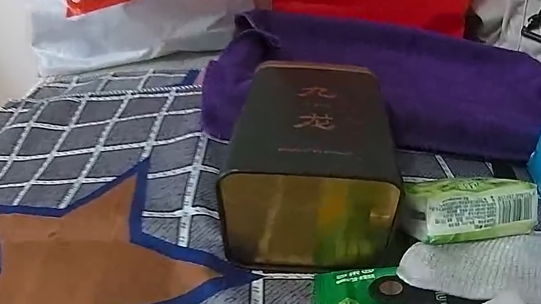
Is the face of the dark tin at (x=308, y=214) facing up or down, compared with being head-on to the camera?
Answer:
Down
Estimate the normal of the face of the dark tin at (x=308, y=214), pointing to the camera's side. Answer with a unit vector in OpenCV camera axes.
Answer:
x=-0.11, y=0.57, z=-0.82
